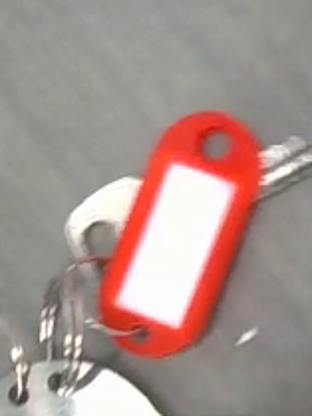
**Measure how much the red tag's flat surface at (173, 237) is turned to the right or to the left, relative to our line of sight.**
left by 17 degrees

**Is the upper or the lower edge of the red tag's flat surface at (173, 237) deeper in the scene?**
upper

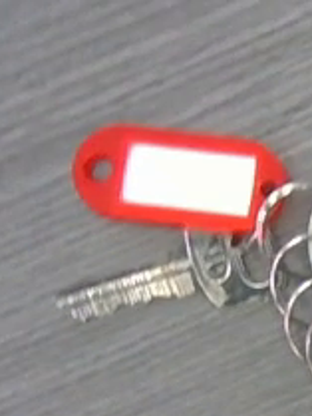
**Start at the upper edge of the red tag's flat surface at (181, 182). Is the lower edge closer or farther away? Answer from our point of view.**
closer

